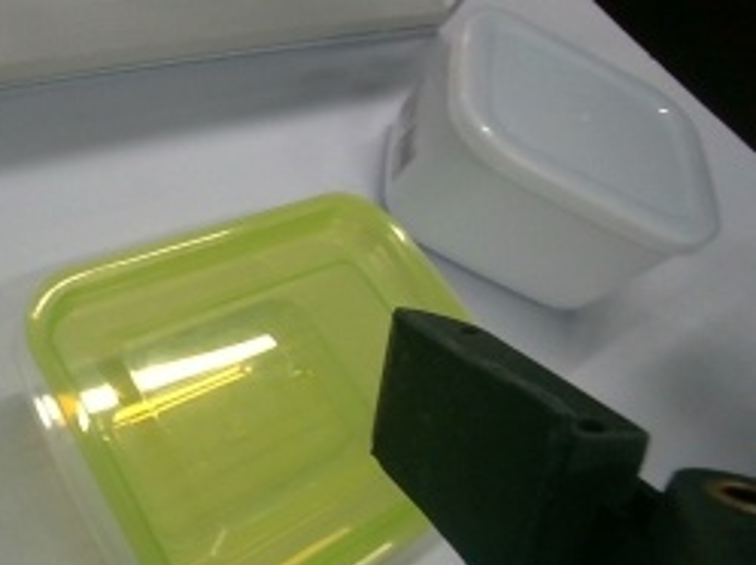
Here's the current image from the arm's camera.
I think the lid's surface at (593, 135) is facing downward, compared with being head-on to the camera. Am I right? Nope.
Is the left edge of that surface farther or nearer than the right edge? Nearer.
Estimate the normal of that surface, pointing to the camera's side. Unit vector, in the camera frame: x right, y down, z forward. [0.55, -0.54, -0.63]
